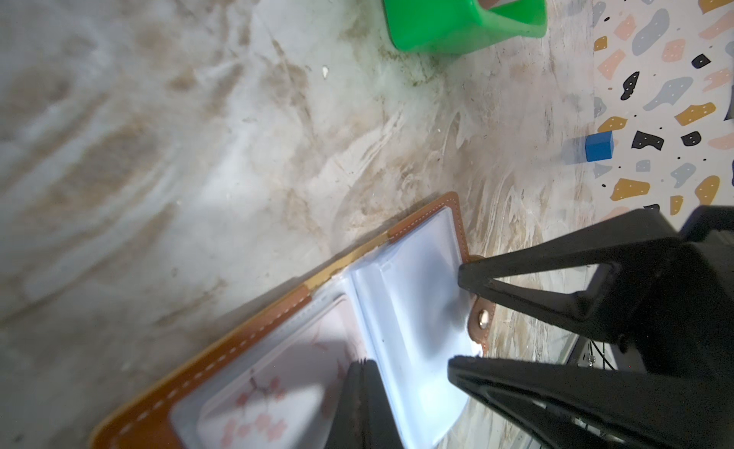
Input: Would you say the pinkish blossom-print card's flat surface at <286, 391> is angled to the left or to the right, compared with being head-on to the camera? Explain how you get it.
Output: Normal (right, down, forward): x=0.64, y=-0.10, z=-0.76
Result: to the right
